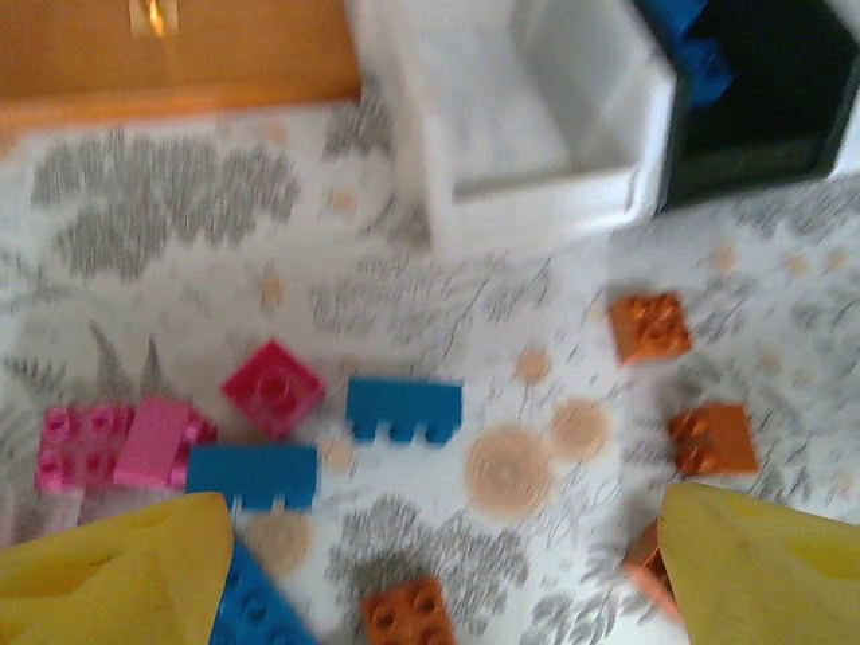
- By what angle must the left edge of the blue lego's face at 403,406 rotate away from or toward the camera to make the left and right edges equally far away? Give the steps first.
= Normal (right, down, forward): [0.13, -0.33, -0.93]
Result: turn it 5 degrees away from the camera
